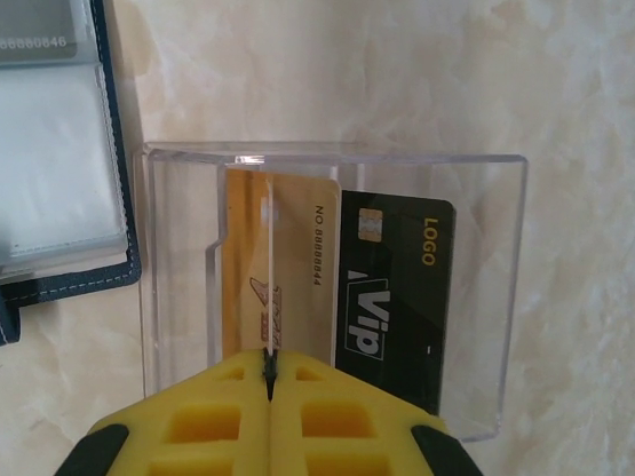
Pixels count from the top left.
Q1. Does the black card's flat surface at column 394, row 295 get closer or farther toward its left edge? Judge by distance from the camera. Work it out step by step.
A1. Normal (right, down, forward): (-0.52, 0.17, -0.84)
Result: Farther

